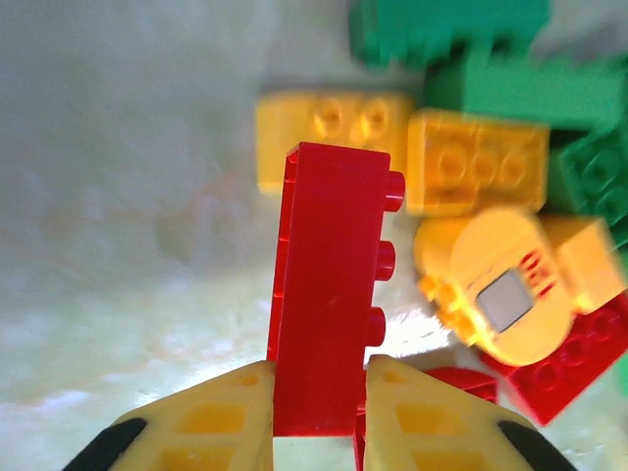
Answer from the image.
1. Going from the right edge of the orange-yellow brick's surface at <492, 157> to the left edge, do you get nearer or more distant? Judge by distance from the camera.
Nearer.
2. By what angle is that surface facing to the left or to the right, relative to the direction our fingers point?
Right by 25°.
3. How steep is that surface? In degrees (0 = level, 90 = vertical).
13°.
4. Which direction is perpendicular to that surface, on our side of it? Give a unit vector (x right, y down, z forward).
(0.39, 0.16, -0.91)
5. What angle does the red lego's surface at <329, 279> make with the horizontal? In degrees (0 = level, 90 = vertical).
7°.
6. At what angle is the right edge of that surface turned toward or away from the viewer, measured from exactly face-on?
Away by 6°.
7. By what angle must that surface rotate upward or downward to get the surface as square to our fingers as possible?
Turn it down by 25°.
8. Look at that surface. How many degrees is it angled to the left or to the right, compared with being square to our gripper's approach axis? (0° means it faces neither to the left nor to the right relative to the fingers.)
Right by 5°.
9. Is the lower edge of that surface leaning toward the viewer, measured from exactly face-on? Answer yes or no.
No.
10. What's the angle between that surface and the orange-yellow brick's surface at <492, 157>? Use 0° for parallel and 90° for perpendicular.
20°.
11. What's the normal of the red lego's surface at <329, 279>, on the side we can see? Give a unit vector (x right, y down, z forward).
(0.06, 0.08, -1.00)
